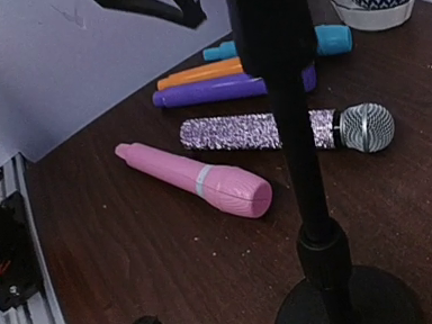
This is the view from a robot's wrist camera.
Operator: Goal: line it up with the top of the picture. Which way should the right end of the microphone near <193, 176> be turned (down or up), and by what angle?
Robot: Turn it 21 deg up.
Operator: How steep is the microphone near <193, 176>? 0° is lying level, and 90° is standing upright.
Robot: 3 deg.
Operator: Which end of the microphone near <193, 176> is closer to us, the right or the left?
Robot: The right end.
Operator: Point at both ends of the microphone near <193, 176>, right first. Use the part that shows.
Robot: <270, 204> and <116, 146>
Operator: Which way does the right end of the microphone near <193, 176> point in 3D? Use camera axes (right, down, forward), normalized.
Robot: [0.71, 0.22, -0.67]
